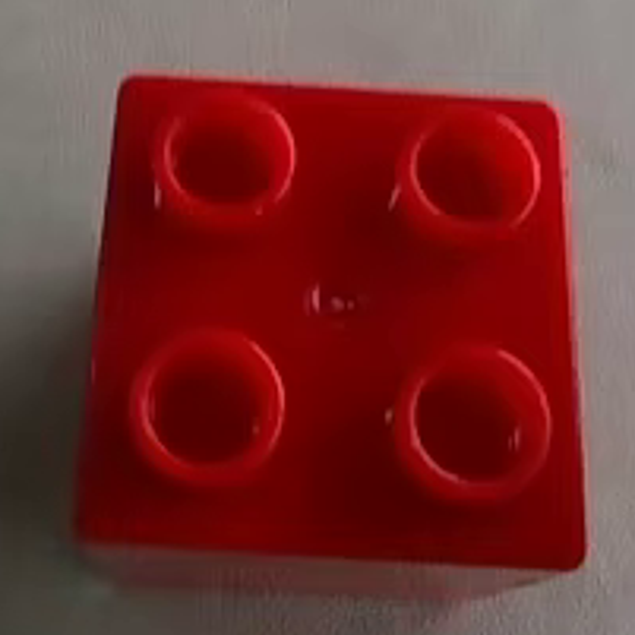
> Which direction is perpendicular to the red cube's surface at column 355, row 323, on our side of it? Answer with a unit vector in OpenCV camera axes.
x=0.08, y=-0.21, z=-0.98
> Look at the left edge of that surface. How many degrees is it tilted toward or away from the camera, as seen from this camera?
toward the camera by 6°
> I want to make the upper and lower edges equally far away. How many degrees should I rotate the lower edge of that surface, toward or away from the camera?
turn it away from the camera by 12°
